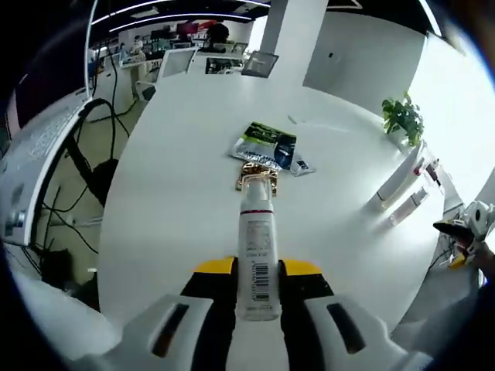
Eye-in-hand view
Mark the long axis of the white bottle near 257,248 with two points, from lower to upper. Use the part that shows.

258,320 and 255,174

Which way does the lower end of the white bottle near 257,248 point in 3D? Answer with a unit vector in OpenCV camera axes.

[-0.01, 0.79, -0.62]

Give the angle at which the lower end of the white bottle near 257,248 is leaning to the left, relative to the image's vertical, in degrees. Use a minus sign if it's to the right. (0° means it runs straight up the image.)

-1

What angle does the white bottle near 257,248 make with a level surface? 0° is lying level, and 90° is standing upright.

2 degrees

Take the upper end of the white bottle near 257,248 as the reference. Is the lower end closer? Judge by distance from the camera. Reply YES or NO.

YES

